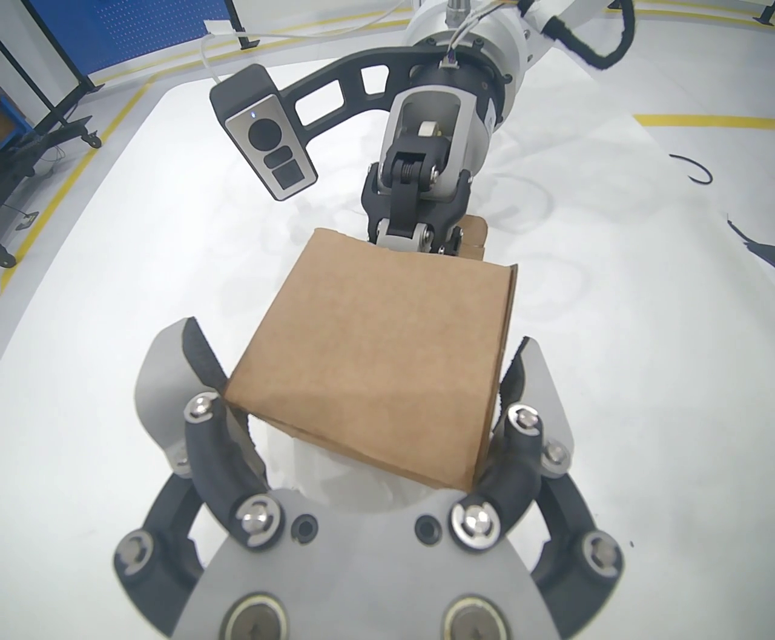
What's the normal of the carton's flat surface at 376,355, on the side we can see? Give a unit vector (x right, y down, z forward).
(-0.01, -0.46, -0.89)
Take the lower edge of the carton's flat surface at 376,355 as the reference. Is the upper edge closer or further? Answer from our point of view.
Further
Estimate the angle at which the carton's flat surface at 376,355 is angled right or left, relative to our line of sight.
Left by 2 degrees
